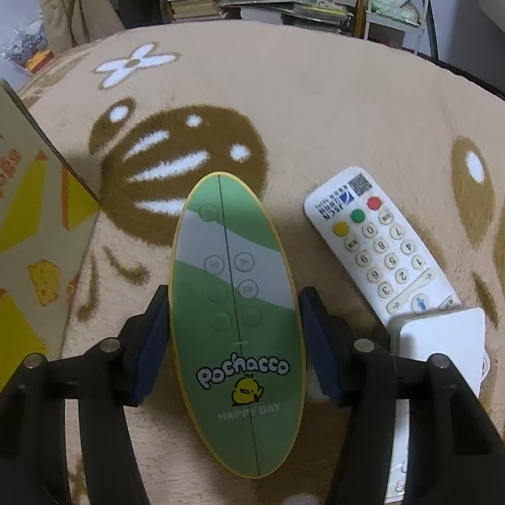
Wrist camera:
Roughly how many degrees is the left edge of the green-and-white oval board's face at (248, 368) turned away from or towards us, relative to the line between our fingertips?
2 degrees towards.
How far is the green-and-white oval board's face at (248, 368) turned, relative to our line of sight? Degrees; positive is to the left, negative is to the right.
-5
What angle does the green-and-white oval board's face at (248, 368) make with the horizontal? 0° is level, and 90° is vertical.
11 degrees.
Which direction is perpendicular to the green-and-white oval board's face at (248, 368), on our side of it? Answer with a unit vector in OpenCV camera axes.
x=0.10, y=-0.23, z=-0.97
